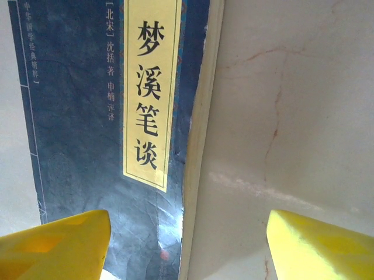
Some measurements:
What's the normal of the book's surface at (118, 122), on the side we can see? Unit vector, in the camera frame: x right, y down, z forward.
[-0.40, 0.29, -0.87]
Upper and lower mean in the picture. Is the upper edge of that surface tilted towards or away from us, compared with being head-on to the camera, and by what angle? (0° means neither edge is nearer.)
17 degrees towards
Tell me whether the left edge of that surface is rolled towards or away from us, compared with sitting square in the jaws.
away
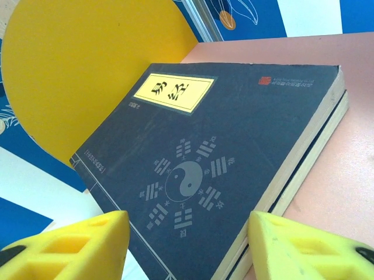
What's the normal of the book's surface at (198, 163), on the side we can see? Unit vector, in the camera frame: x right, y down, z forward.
[-0.54, -0.55, -0.63]
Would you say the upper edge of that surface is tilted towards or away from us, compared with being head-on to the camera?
away
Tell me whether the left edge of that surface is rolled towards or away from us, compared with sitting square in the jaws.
away
